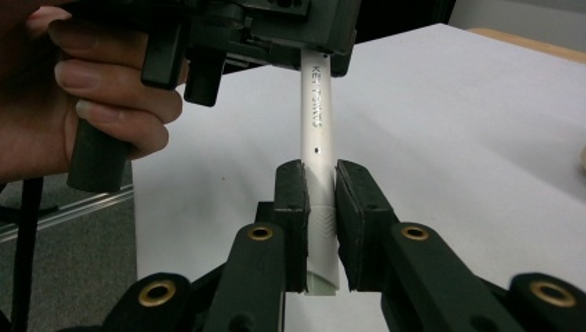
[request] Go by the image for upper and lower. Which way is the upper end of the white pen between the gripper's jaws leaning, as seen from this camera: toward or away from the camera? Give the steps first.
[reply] Ends: upper (x=312, y=49); lower (x=326, y=294)
Axis, lower to upper (right, down, forward): (-0.02, -0.93, 0.36)
Result: away
